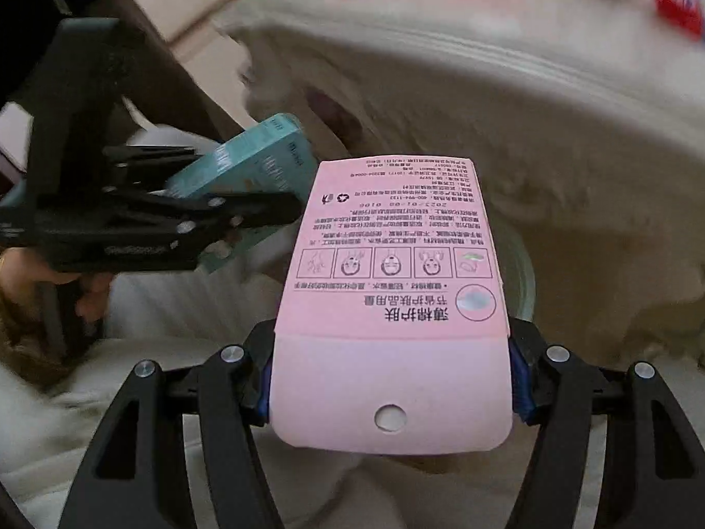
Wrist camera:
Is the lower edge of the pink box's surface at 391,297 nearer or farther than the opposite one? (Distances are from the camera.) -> Nearer
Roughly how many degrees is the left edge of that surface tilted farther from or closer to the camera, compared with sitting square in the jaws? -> Farther by 2°
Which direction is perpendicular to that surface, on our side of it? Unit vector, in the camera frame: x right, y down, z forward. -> x=-0.14, y=-0.55, z=-0.83
